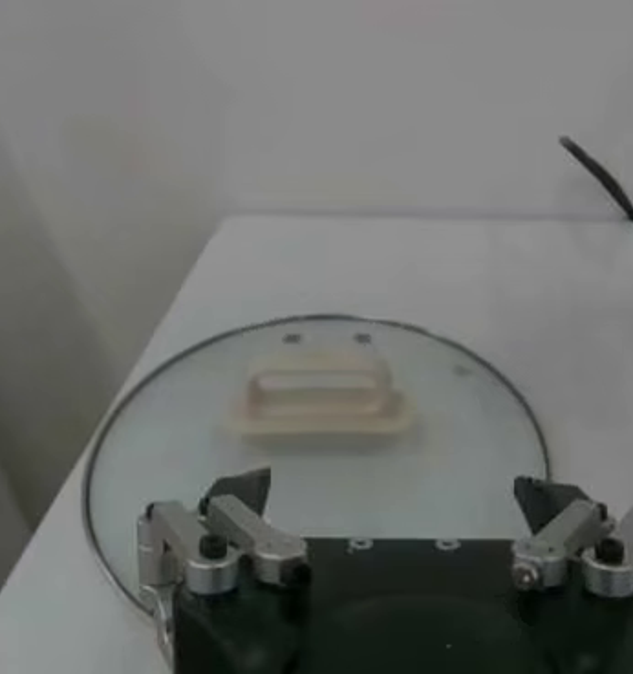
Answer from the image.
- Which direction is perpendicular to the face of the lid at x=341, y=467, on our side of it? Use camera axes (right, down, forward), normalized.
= [-0.03, -0.80, -0.60]
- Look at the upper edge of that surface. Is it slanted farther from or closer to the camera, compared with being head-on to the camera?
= farther from the camera
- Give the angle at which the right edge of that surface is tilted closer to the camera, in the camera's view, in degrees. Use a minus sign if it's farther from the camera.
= 1
